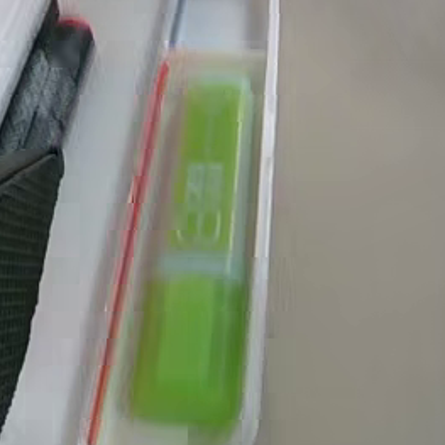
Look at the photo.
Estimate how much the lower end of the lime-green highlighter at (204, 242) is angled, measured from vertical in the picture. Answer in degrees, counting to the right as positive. -7
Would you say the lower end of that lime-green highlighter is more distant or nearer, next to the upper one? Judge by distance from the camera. Nearer.
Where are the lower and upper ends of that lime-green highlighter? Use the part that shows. (183, 426) and (224, 72)
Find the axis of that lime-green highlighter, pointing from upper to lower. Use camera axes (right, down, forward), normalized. x=-0.08, y=0.85, z=-0.53
